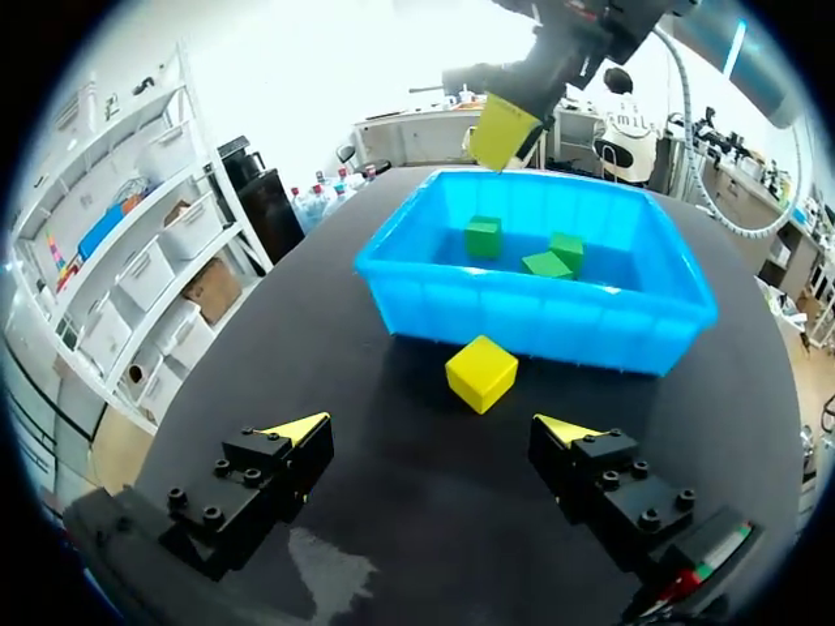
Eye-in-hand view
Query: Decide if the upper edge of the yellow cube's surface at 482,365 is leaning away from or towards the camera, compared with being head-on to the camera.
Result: away from the camera
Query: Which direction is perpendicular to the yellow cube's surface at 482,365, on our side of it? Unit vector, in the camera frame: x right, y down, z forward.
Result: x=-0.18, y=-0.63, z=-0.76
